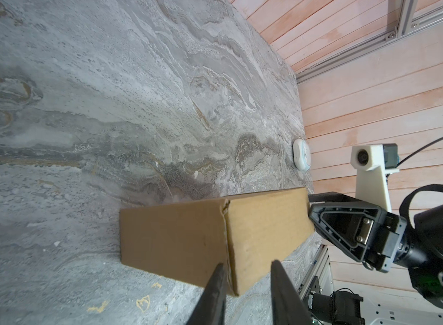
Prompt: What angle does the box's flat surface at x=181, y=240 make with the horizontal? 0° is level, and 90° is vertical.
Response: 90 deg

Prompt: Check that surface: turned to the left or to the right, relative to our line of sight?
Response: left

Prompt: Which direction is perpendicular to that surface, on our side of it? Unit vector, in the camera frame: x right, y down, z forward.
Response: [-0.68, -0.02, -0.73]

